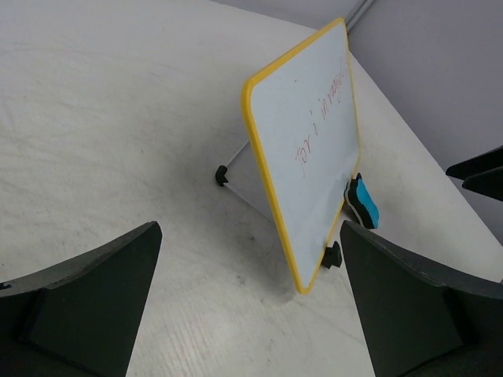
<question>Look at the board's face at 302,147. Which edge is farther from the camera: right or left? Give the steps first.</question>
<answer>Normal (right, down, forward): [0.86, 0.01, -0.51]
Result: right</answer>
